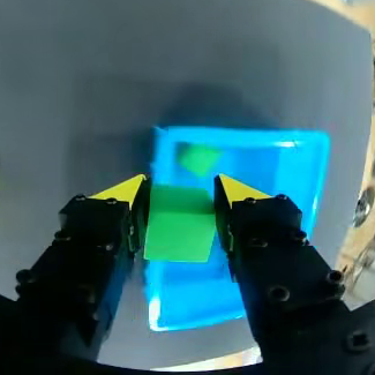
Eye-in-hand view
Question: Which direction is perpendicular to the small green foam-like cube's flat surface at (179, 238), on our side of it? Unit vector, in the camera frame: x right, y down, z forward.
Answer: x=0.17, y=0.42, z=-0.89

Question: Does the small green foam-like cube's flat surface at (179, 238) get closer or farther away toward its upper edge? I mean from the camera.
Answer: closer

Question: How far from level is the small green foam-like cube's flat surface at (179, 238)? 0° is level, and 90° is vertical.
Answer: 7°

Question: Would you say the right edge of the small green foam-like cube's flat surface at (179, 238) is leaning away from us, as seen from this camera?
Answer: yes

